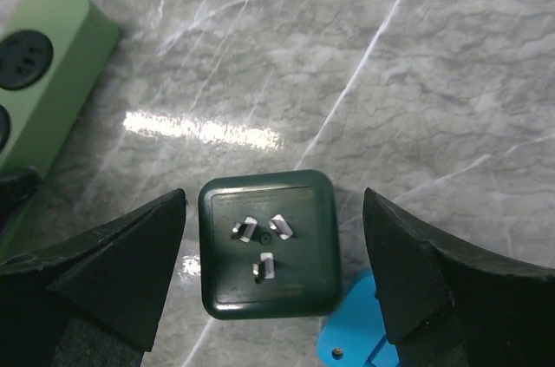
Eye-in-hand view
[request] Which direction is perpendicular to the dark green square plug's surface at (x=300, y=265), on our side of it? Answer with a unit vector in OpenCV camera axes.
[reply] x=-0.14, y=-0.06, z=-0.99
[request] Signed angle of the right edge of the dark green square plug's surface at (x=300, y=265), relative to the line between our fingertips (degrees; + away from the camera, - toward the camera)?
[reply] -7
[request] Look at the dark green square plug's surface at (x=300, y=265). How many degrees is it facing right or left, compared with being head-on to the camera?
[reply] Left by 5 degrees
